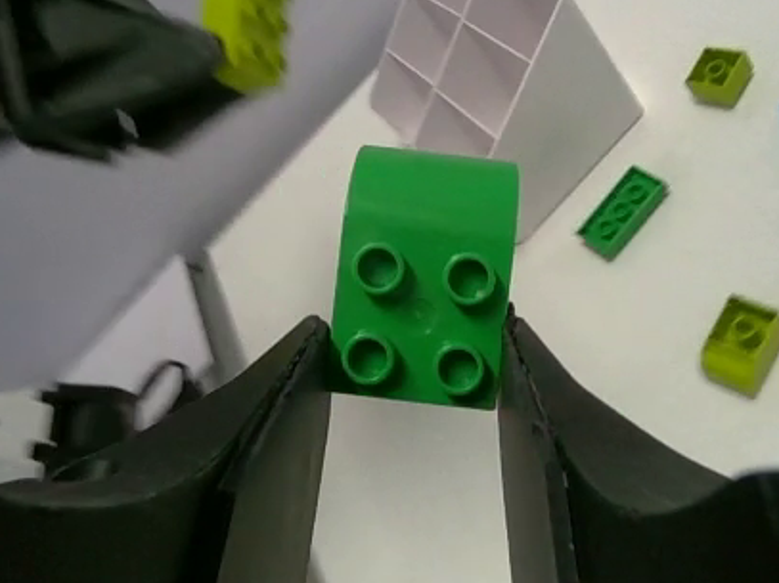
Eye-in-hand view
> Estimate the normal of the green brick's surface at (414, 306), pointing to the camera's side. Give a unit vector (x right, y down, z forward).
[-0.10, 0.03, -1.00]
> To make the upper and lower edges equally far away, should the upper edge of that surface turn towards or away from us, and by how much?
turn it 3 degrees away from us
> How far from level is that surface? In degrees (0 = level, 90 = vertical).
45 degrees
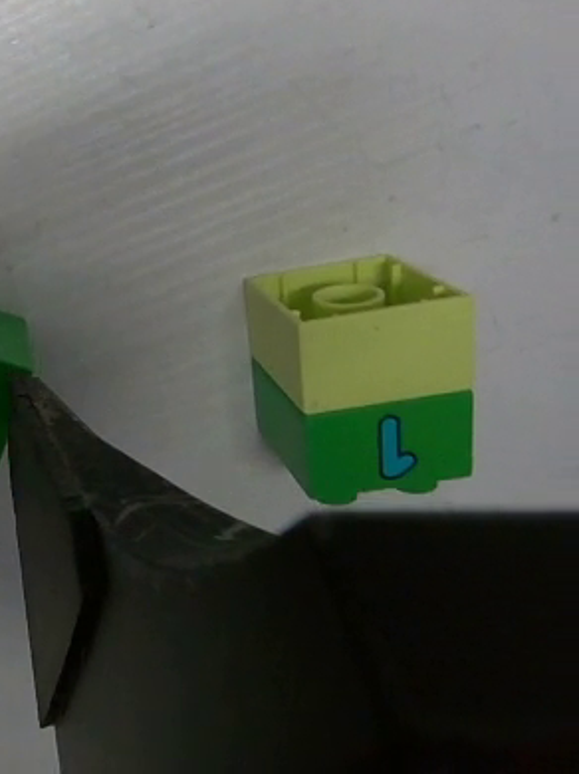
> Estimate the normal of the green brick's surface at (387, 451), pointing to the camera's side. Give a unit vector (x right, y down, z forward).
[0.34, 0.40, -0.85]
